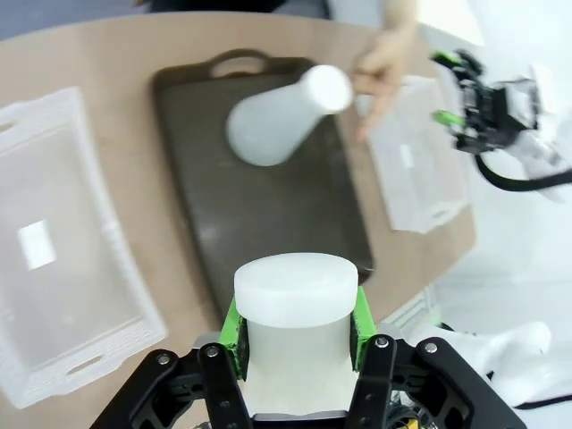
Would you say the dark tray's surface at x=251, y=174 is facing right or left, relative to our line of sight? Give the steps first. Normal (right, down, forward): [0.53, -0.06, -0.85]
Result: Right
